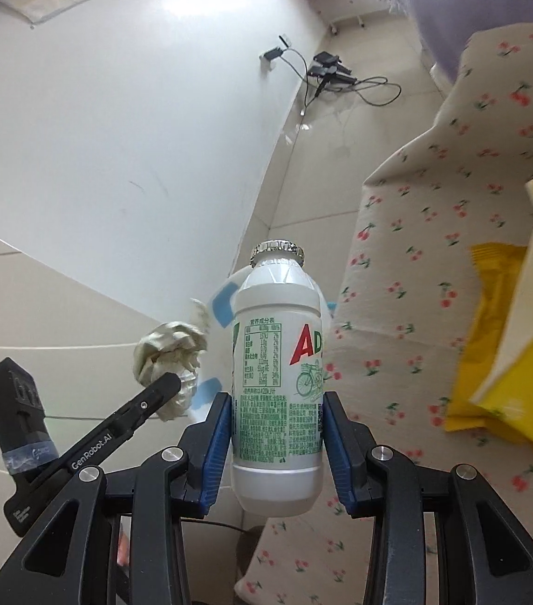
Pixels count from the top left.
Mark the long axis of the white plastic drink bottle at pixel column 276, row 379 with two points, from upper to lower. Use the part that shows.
column 276, row 239 and column 275, row 517
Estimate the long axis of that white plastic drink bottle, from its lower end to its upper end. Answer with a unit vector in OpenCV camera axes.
(0.01, -0.93, 0.37)
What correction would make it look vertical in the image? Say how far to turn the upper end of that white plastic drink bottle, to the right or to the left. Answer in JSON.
{"turn": "none", "degrees": 0}
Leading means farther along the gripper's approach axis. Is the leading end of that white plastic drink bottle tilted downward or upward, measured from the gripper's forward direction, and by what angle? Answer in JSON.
{"direction": "up", "degrees": 59}
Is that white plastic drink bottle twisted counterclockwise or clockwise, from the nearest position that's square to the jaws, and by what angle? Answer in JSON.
{"direction": "none", "degrees": 0}
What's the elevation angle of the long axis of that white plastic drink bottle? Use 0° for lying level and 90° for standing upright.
6 degrees
